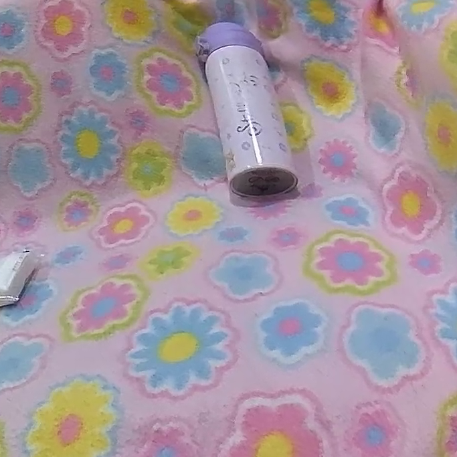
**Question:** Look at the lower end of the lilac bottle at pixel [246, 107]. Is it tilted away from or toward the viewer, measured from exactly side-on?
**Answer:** Toward the viewer

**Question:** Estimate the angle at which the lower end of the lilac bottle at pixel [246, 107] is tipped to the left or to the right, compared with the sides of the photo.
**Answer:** To the right by 14 degrees

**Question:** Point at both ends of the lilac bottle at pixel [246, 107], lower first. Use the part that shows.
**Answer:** [264, 195] and [222, 22]

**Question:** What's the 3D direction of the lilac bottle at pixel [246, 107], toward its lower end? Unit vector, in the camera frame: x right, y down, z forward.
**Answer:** x=0.10, y=0.92, z=-0.39

